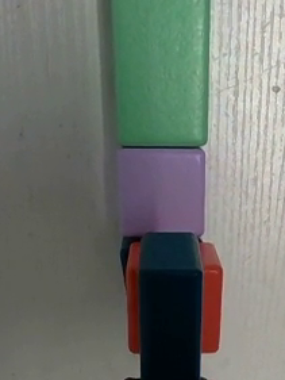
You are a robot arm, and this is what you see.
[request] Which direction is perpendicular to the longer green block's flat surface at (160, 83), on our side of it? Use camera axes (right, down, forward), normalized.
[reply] [-0.02, 0.19, -0.98]
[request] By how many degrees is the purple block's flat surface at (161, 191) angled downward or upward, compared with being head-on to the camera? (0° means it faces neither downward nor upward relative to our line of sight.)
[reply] 9° down
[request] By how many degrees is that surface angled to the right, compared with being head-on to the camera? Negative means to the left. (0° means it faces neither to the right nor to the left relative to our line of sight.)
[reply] 0
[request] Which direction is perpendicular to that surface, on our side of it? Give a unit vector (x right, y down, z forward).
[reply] [-0.03, 0.16, -0.99]
